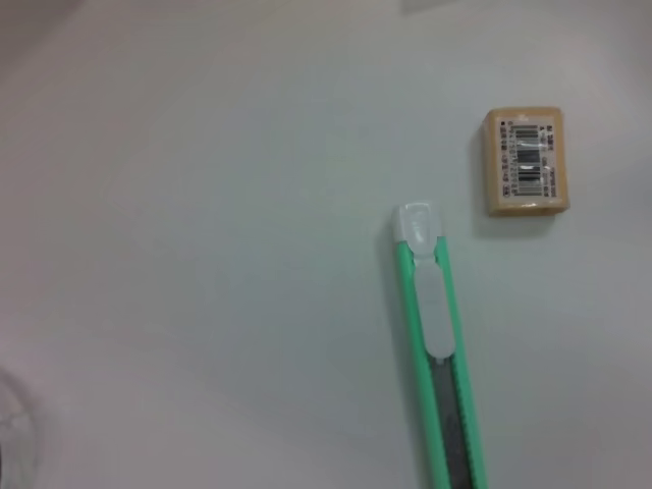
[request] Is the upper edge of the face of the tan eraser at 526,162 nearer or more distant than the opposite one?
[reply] more distant
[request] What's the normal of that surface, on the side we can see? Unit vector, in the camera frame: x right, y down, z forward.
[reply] x=-0.01, y=-0.17, z=-0.99
